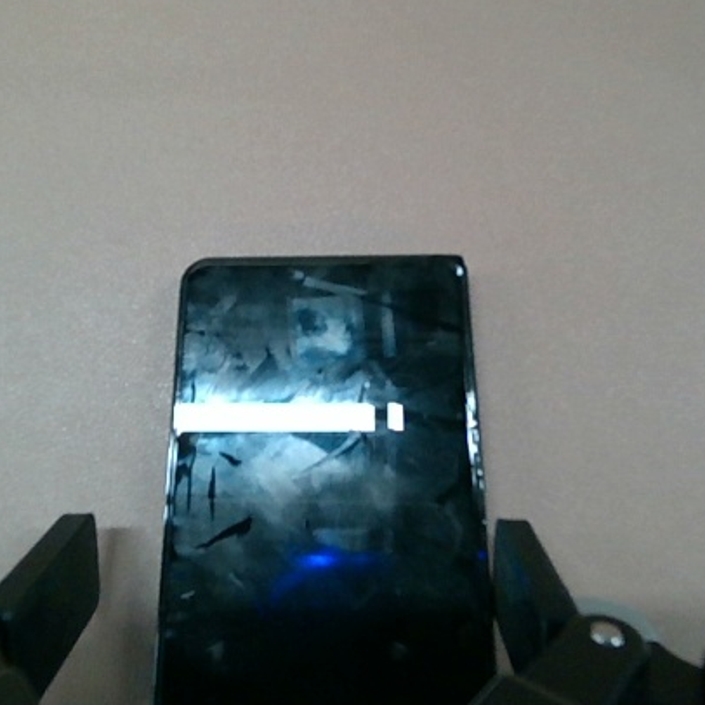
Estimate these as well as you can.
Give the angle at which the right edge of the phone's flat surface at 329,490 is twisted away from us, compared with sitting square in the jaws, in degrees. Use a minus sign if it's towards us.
0
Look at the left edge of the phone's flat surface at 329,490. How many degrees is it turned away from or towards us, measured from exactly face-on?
2 deg away.
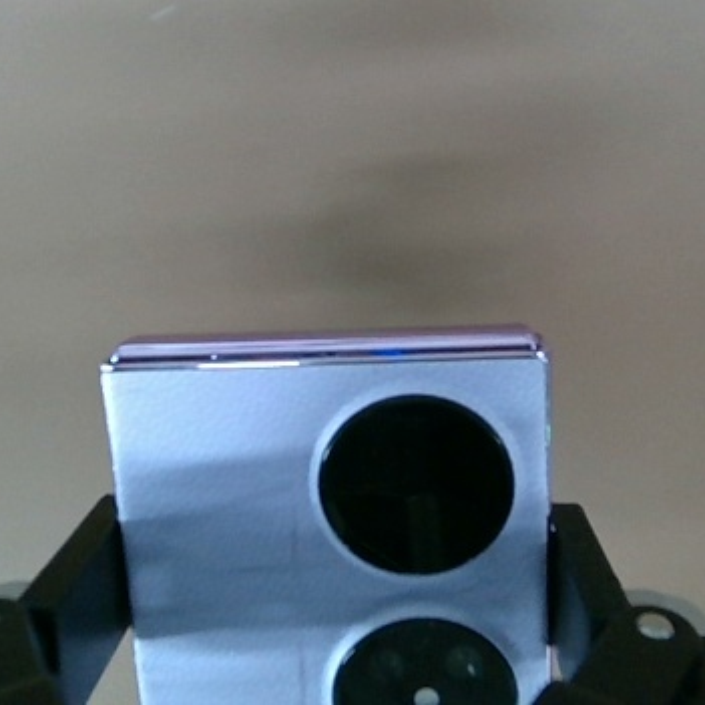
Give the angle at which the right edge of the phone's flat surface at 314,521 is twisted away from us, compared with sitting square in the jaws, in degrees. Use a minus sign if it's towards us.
-7
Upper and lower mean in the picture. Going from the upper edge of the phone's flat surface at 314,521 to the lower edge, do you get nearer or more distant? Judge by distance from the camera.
More distant.
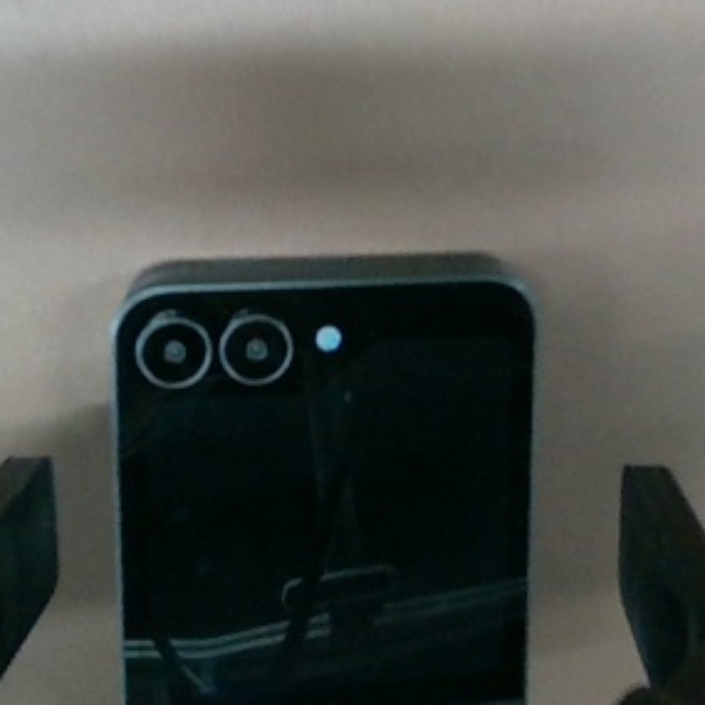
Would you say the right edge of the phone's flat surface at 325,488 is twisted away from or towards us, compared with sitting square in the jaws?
Away.
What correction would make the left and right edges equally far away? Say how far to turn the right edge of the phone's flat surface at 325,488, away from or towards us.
Turn it 5 deg towards us.
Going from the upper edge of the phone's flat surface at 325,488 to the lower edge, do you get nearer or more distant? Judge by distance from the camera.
More distant.
